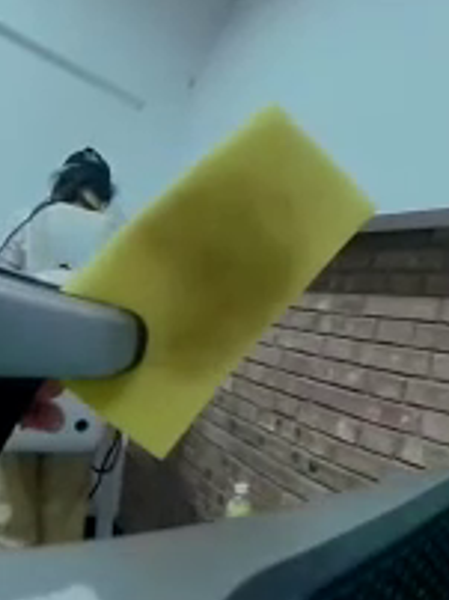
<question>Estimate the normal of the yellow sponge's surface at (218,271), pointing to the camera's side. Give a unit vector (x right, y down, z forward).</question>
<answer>[0.04, -0.07, -1.00]</answer>
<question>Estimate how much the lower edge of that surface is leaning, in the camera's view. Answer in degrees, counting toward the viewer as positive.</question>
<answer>7</answer>
